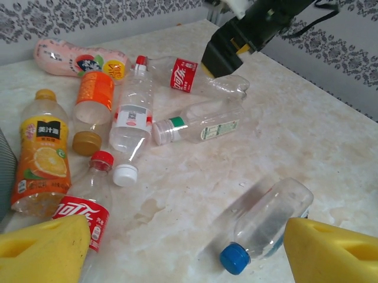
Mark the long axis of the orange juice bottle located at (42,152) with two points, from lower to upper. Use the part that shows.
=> (38,217) and (47,89)
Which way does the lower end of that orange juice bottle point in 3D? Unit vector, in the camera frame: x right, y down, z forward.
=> (0.30, 0.77, -0.57)
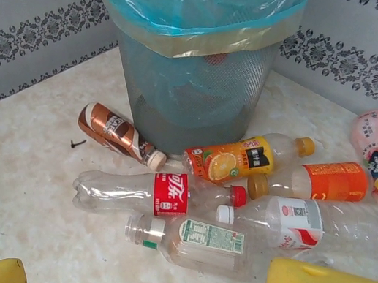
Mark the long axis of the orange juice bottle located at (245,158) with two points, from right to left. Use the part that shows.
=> (314,145) and (184,170)
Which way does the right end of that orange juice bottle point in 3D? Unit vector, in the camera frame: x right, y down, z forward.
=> (0.95, -0.16, 0.28)
